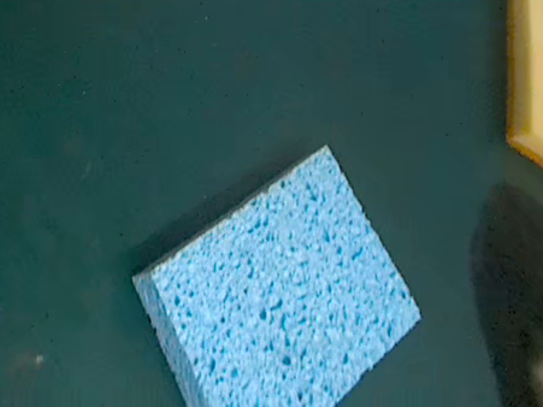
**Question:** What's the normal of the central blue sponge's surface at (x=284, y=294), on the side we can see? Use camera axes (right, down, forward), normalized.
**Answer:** x=0.58, y=-0.21, z=-0.78

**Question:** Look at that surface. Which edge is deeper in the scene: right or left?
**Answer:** right

